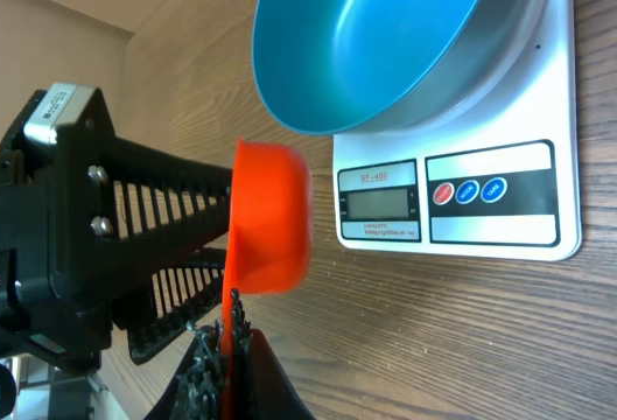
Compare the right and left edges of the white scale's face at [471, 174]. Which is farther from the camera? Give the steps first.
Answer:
Normal (right, down, forward): (-0.70, 0.02, -0.71)
Result: left
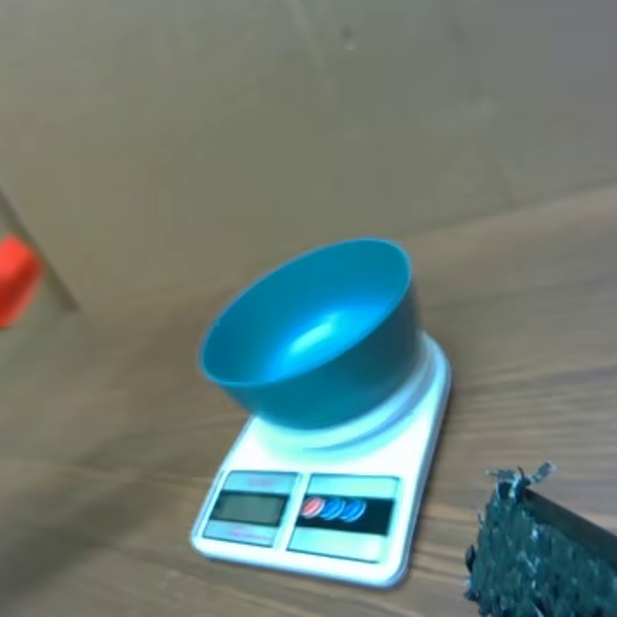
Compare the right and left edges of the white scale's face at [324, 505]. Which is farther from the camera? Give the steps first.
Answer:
Normal (right, down, forward): (-0.46, -0.72, -0.52)
Result: left
